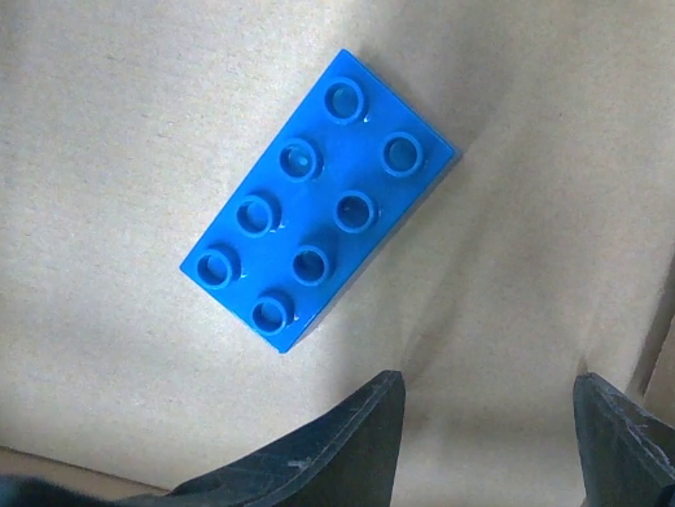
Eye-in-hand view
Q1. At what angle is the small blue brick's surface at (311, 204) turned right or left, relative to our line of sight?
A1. 18° left

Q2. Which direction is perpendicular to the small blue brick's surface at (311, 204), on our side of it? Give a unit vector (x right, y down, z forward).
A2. x=-0.27, y=0.13, z=-0.95

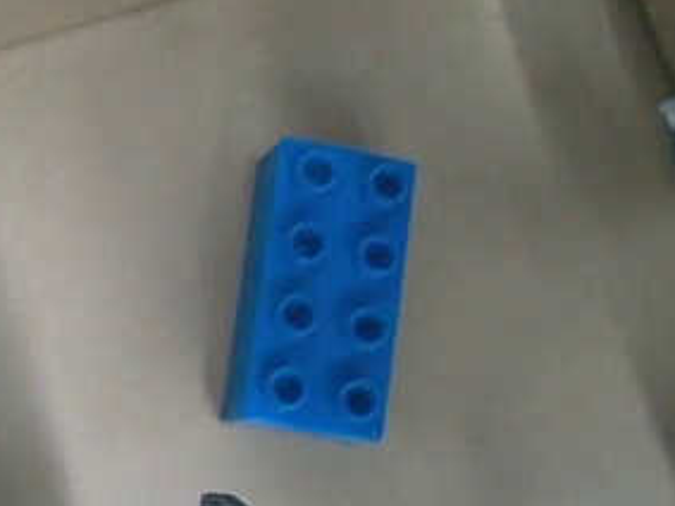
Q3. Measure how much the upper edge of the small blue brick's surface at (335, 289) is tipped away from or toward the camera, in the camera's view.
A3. 7° away

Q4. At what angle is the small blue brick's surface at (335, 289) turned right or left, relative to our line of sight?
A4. 19° right

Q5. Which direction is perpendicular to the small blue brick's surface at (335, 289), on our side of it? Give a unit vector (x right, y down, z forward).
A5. x=0.33, y=-0.14, z=-0.93

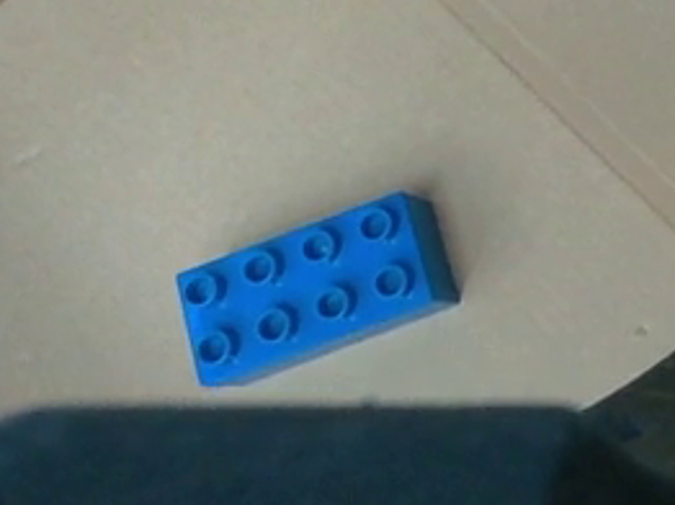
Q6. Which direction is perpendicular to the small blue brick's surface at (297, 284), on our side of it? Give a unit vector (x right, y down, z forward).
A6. x=-0.42, y=-0.13, z=-0.90

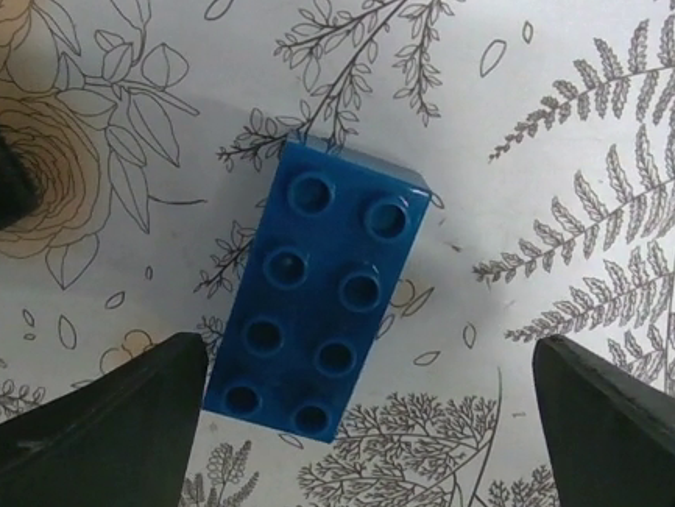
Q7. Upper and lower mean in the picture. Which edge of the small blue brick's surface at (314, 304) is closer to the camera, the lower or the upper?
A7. upper

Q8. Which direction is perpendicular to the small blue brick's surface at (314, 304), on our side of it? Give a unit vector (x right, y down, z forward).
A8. x=0.02, y=0.28, z=-0.96

